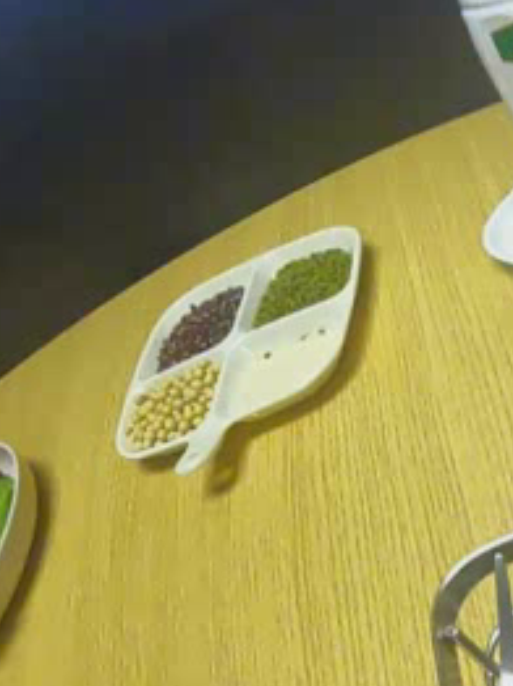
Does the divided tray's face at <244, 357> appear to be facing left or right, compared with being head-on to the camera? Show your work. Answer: Normal (right, down, forward): x=-0.56, y=-0.67, z=-0.48
Result: left
